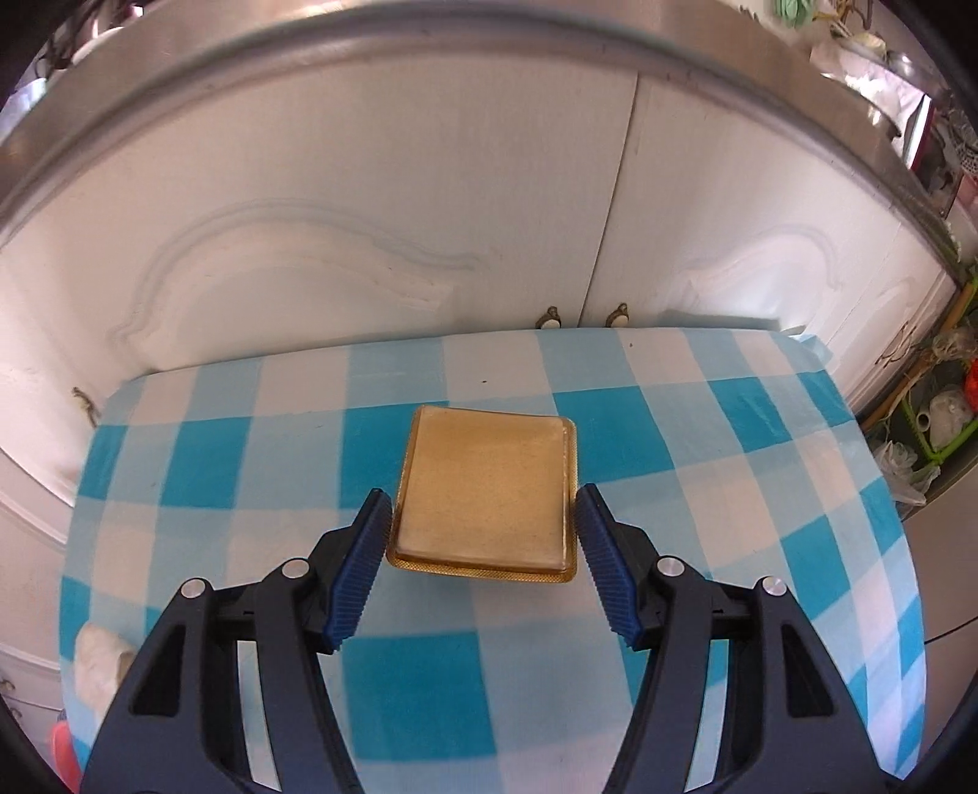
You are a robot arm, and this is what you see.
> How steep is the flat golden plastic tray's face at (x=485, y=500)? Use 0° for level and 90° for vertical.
4°
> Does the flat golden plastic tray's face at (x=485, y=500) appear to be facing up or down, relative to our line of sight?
up
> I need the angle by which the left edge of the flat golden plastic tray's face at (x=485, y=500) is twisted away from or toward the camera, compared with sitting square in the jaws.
0°
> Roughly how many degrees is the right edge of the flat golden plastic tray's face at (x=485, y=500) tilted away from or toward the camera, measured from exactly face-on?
1° away from the camera
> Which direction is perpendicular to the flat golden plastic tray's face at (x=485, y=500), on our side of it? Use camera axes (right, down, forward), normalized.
(0.03, -0.57, -0.82)
